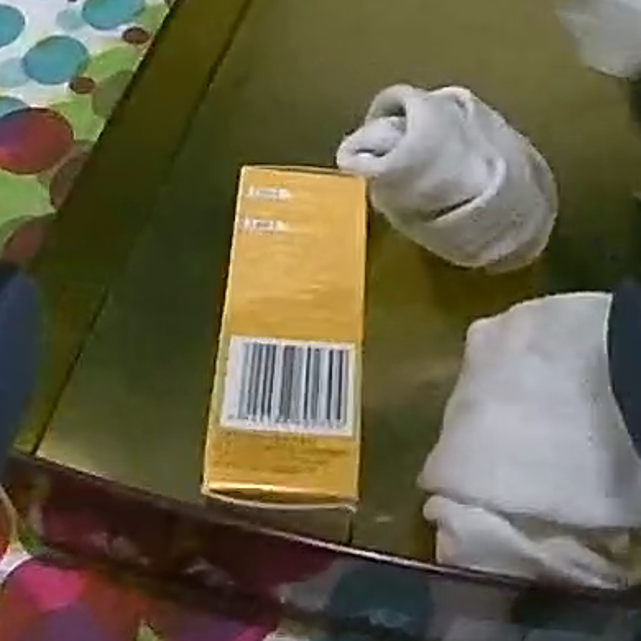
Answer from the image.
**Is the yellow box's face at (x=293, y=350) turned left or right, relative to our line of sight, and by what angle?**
right by 1°

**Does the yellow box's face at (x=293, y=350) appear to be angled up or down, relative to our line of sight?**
up

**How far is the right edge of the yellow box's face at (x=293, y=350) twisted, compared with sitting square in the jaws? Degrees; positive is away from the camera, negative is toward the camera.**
1

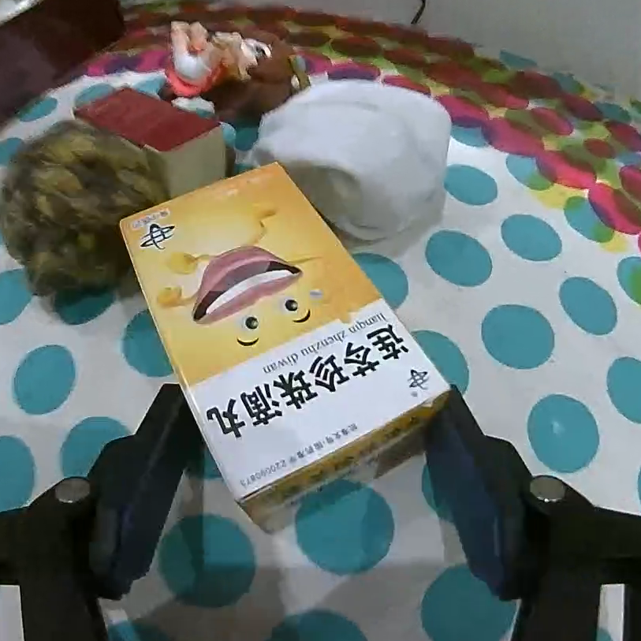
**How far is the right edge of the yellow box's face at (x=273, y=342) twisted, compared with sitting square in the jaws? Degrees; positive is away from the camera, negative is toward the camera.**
-2

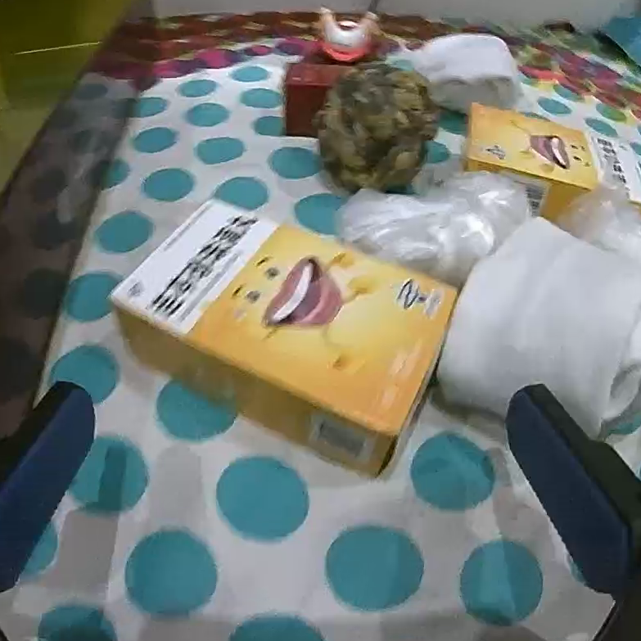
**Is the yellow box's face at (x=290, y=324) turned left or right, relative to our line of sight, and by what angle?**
right by 1°

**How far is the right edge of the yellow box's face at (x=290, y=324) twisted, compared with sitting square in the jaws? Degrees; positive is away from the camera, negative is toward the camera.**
1

